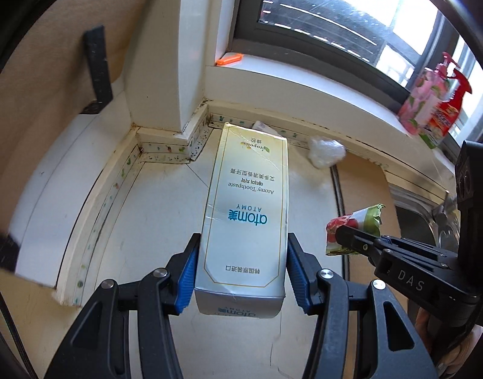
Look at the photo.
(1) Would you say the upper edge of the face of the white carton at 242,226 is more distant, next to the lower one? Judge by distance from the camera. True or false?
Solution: true
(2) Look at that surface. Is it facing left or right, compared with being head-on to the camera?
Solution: right
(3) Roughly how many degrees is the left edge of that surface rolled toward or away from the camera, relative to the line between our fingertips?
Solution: toward the camera by 7 deg
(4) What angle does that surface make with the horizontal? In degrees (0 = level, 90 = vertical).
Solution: 10 deg
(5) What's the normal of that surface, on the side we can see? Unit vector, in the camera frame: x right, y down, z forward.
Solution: (0.14, -0.39, -0.91)
